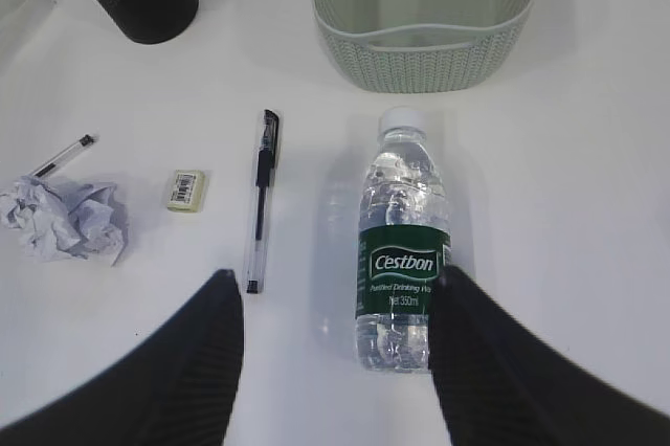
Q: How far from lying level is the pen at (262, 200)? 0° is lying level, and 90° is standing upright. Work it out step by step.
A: Ends: lower (253, 292); upper (271, 110)
Axis, upper to lower (right, down, forward): (-0.05, 0.97, -0.23)
Up: (-0.16, -0.31, -0.94)
Result: 4 degrees.
